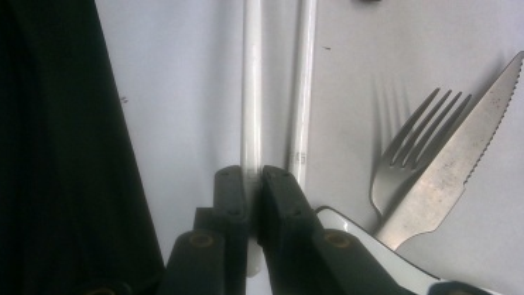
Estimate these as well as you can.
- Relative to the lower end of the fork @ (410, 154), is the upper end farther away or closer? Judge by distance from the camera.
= Farther away.
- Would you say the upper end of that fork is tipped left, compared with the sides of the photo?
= No.
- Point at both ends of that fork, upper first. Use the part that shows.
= (456, 90) and (371, 210)
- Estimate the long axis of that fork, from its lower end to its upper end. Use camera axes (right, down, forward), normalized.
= [0.57, -0.81, 0.13]
